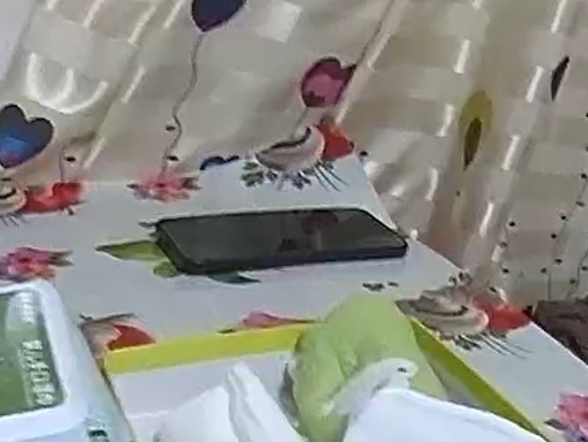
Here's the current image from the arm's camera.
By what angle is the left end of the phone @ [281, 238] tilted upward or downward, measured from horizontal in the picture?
Down by 5°
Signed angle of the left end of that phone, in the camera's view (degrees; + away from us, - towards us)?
-25
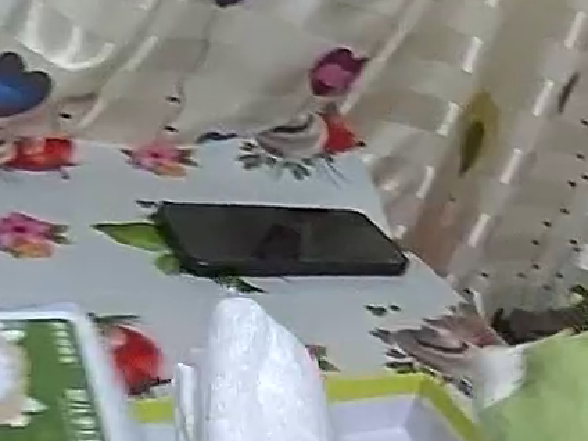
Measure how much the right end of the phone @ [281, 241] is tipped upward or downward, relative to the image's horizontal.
Down by 3°
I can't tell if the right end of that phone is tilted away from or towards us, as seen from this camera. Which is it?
Away
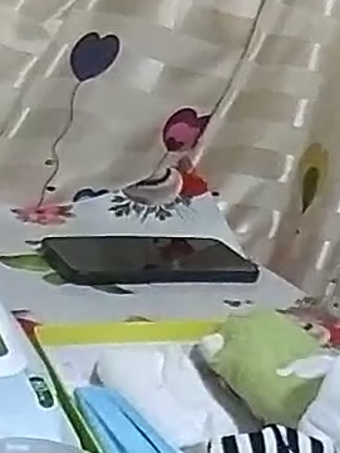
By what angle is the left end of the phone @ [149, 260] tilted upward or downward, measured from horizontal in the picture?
Up by 1°
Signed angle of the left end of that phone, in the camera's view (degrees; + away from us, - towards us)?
-24
